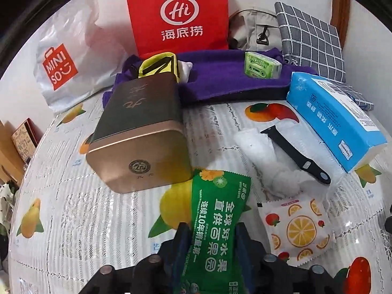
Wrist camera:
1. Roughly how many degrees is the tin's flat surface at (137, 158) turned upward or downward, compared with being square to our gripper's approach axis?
42° downward
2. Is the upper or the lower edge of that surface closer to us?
the upper edge
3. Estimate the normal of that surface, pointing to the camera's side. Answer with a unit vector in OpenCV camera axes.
(0.18, 0.67, -0.72)
